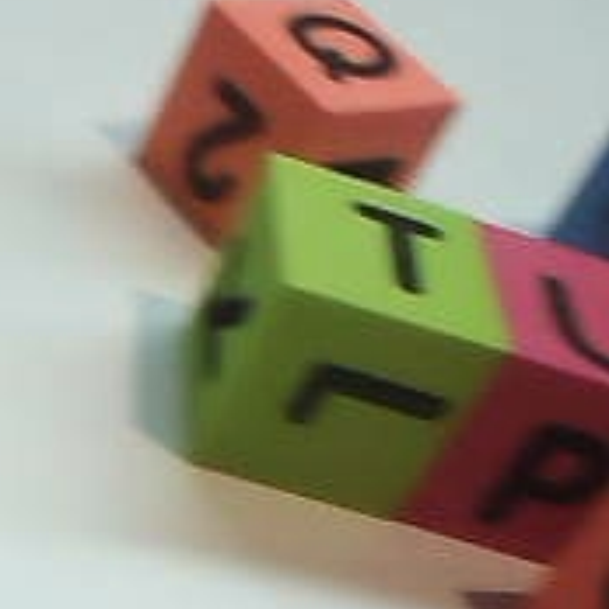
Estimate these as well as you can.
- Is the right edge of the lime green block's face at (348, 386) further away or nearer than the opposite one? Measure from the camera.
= further away
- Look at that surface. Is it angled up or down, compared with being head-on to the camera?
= down
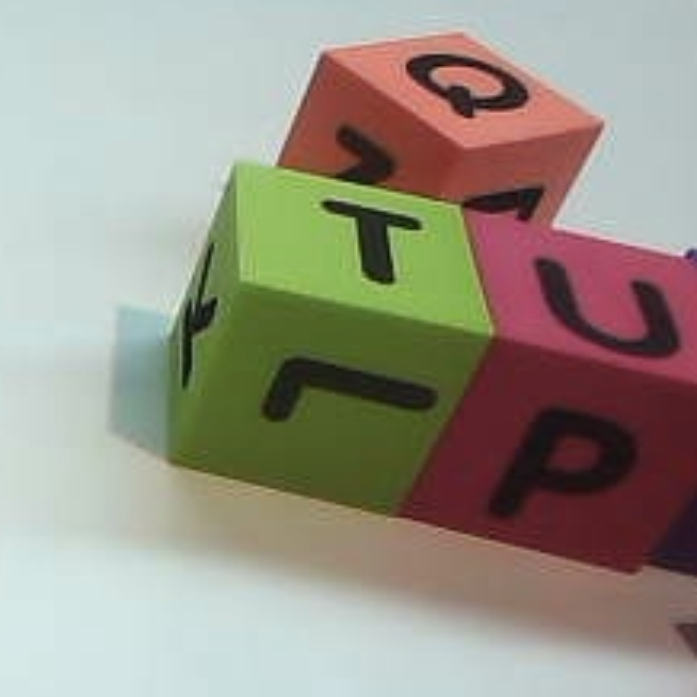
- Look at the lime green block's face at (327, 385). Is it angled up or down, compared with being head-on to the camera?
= down
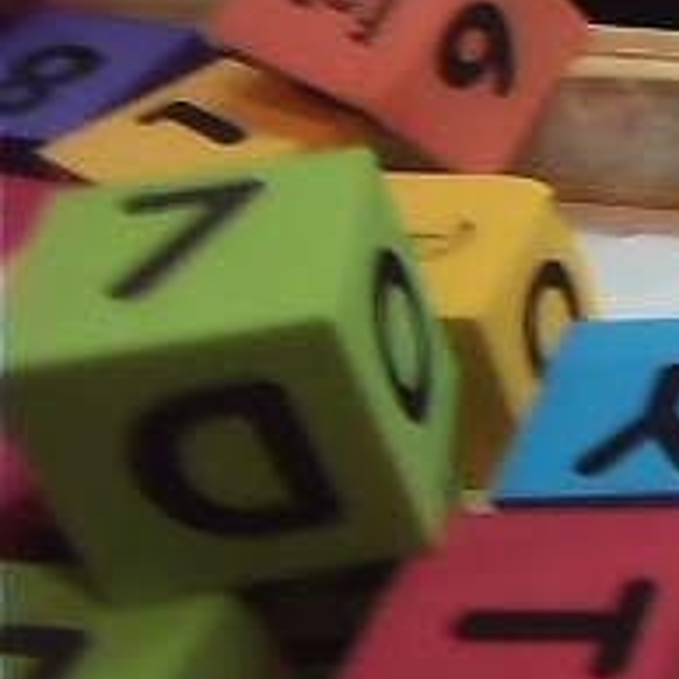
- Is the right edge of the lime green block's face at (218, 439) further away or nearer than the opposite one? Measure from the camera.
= nearer
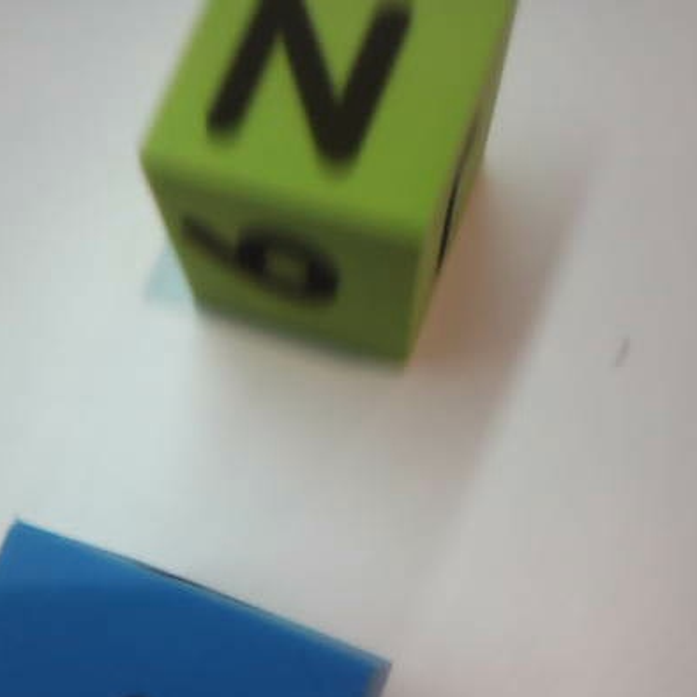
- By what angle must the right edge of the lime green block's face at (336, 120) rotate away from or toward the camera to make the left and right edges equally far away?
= turn it 3 deg away from the camera
